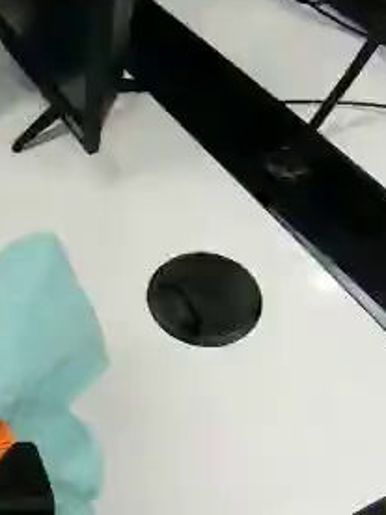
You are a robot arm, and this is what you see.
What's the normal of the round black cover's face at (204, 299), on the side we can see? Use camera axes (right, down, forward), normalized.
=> x=0.24, y=-0.53, z=-0.81
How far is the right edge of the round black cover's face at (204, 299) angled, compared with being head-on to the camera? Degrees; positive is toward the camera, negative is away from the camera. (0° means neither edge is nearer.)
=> -18
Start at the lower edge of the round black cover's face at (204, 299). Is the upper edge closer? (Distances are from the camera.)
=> no
